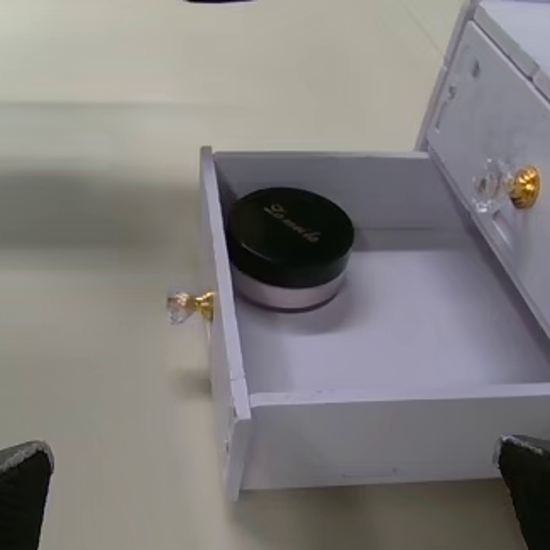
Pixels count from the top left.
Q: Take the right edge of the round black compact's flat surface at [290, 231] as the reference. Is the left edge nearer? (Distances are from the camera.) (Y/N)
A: Y
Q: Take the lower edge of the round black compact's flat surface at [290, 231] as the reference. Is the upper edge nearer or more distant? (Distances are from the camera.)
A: more distant
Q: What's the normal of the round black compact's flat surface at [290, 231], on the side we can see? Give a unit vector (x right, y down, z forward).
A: [0.15, -0.72, -0.68]
